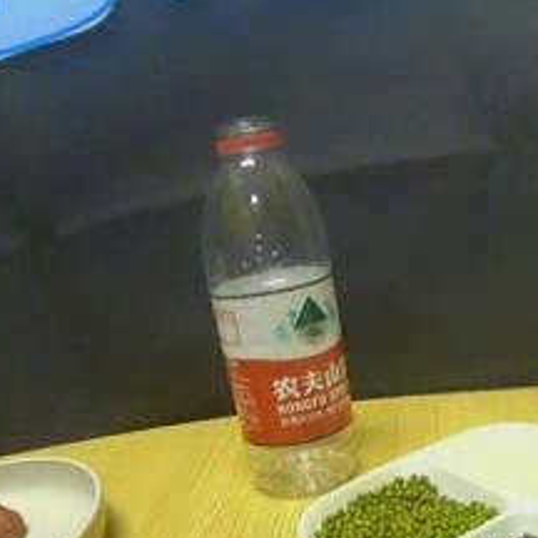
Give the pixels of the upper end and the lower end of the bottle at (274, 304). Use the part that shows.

(238, 119) and (314, 494)

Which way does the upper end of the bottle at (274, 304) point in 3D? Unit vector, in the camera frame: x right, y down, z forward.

[-0.18, -0.98, -0.02]

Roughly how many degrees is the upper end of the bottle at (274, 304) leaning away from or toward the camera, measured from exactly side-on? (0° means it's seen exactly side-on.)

toward by 4°

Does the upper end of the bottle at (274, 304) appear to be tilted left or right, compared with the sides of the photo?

left

